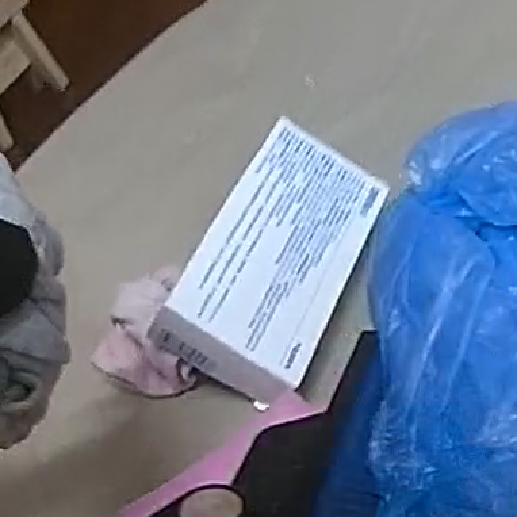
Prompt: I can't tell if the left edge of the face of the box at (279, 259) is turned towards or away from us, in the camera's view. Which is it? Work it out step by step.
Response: Normal (right, down, forward): [0.37, -0.38, -0.85]
Result: Towards

